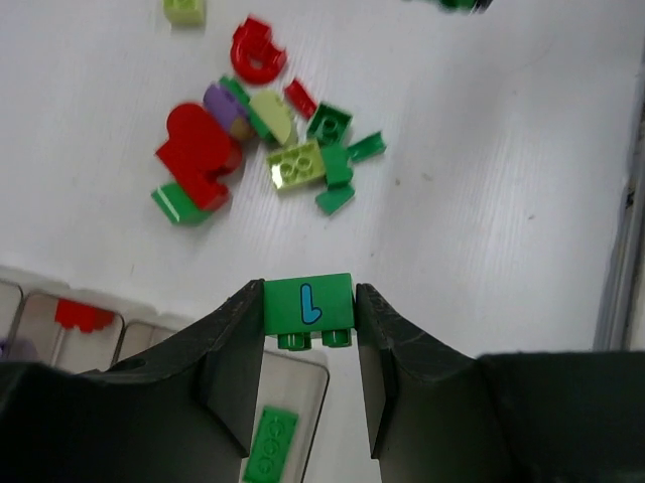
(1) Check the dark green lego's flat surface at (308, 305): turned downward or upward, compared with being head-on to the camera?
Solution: Up
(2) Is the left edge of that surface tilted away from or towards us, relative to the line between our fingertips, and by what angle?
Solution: 8 degrees away
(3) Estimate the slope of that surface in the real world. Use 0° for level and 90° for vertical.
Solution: 16 degrees
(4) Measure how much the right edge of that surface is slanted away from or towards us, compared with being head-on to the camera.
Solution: 11 degrees towards
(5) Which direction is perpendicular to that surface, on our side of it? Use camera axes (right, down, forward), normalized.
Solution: x=-0.15, y=-0.29, z=-0.94
